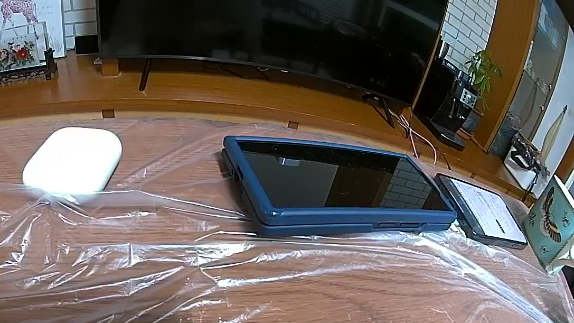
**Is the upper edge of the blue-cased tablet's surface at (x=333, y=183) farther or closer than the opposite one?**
Farther

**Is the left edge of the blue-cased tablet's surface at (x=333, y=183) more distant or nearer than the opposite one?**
Nearer

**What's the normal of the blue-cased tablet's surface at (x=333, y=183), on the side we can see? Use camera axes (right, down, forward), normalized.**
(0.30, -0.81, -0.51)

